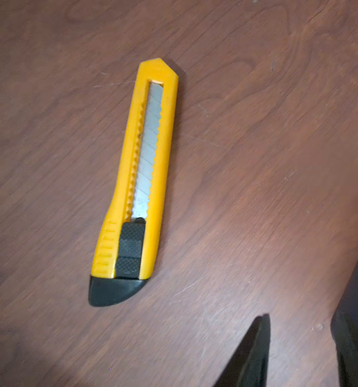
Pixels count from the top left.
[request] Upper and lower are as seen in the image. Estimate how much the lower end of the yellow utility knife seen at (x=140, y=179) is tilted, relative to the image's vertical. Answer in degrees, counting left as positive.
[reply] 10
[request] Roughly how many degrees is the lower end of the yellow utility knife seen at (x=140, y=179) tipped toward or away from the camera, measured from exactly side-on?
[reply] Away from the camera by 2°.
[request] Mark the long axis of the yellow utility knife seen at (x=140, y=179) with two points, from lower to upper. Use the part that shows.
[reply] (x=119, y=304) and (x=162, y=59)
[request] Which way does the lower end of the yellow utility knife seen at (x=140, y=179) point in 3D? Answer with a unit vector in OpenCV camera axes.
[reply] x=-0.16, y=0.99, z=0.06
